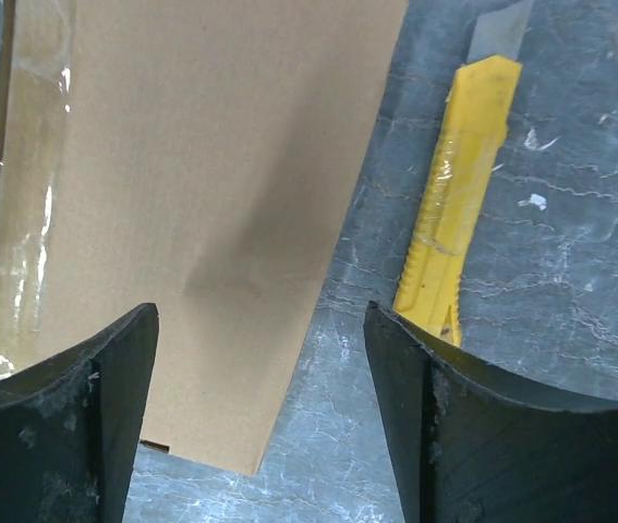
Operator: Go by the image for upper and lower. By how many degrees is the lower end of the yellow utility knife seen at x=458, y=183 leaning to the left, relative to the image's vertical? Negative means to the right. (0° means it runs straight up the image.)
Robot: 16
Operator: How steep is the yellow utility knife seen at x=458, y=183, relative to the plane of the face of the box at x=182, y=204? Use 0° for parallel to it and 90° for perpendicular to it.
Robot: 1°
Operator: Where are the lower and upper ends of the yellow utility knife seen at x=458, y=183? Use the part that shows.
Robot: x=415, y=334 and x=508, y=0
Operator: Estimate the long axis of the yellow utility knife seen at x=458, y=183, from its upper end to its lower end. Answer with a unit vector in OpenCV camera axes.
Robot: x=-0.18, y=0.95, z=0.26
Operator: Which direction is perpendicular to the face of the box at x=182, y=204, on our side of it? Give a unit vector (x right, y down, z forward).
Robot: x=0.01, y=0.29, z=-0.96
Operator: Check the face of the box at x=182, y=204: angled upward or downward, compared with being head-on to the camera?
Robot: downward
